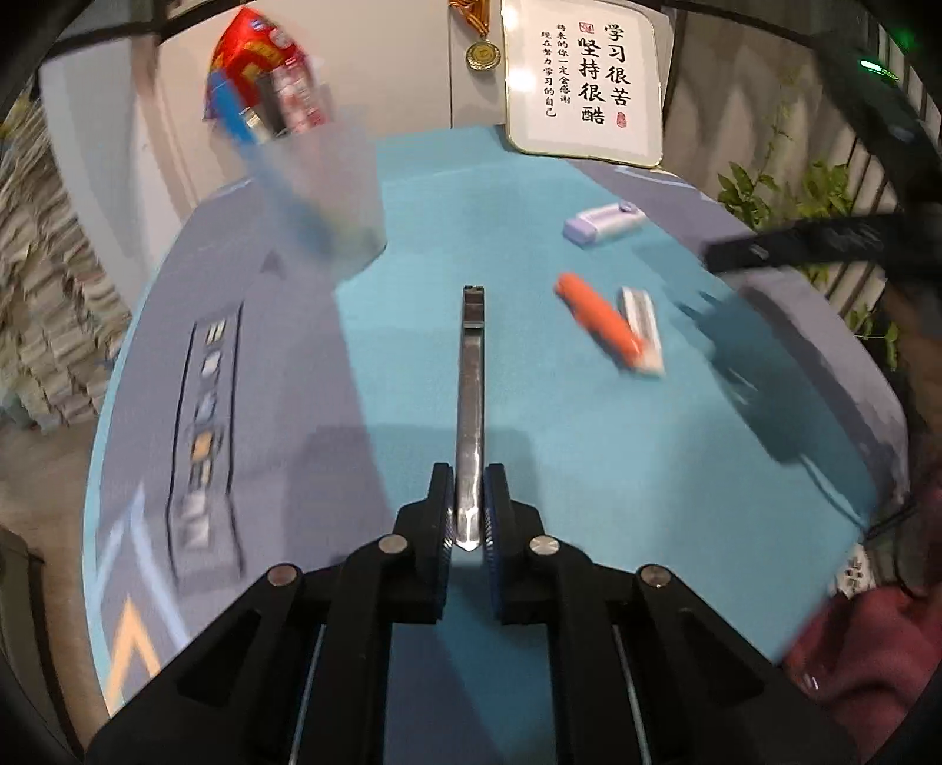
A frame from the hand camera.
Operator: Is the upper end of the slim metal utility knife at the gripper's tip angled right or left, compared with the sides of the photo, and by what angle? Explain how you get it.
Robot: Ends: upper <473, 285>; lower <467, 551>
Result: right by 1°
